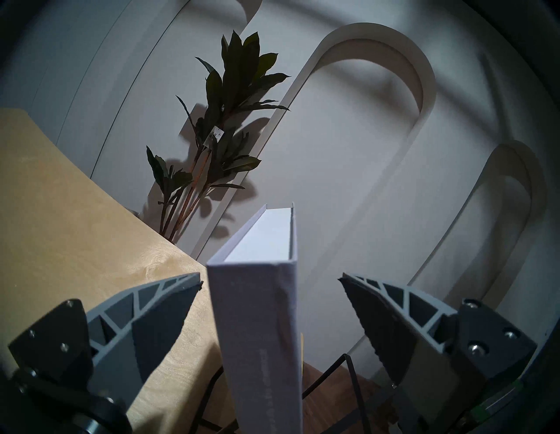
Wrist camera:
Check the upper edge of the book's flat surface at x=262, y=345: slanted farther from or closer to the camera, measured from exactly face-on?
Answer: closer
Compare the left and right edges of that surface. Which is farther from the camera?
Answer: left
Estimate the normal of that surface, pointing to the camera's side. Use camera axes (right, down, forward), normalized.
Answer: [-0.08, 0.18, -0.98]
